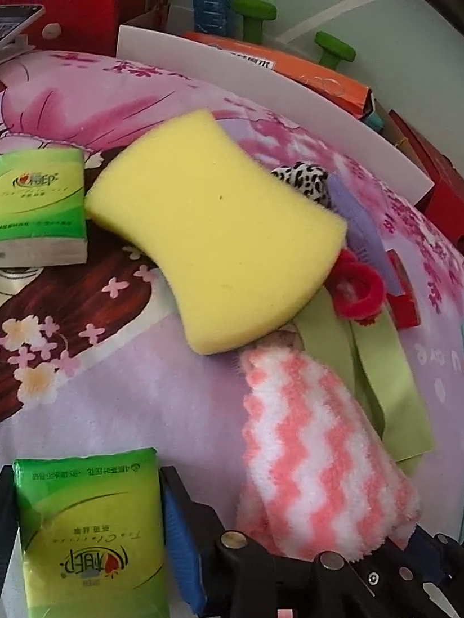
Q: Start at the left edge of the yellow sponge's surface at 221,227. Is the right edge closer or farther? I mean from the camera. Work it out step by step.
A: Normal (right, down, forward): [-0.09, -0.23, -0.97]
Result: closer
